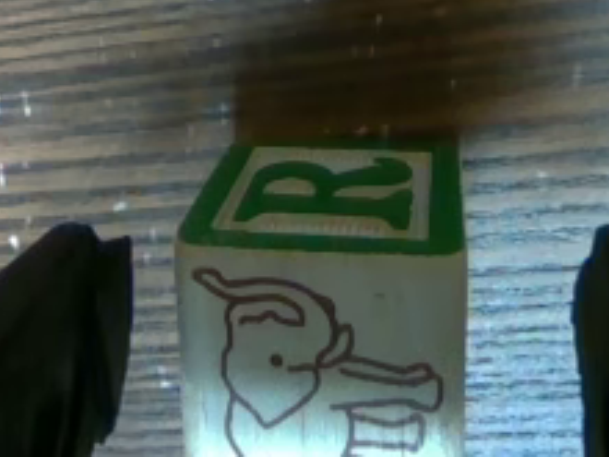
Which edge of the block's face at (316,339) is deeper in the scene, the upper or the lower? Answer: The lower edge
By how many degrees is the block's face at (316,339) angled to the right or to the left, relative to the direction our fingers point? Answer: To the left by 7 degrees
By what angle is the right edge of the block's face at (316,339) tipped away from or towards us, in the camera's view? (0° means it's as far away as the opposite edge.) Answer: Towards us by 8 degrees
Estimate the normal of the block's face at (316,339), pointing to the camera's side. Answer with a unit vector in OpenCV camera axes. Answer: [-0.13, 0.40, -0.91]
